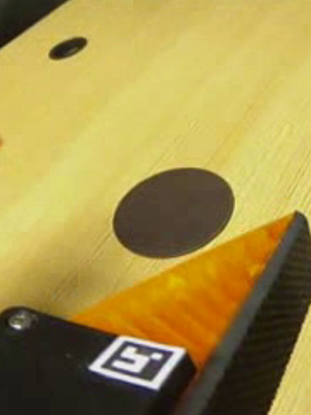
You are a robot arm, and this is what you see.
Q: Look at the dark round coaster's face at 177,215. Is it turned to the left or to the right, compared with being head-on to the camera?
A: left
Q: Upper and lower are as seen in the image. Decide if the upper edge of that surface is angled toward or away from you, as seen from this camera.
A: away
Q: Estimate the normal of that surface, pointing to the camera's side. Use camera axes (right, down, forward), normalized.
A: x=-0.44, y=-0.60, z=-0.67
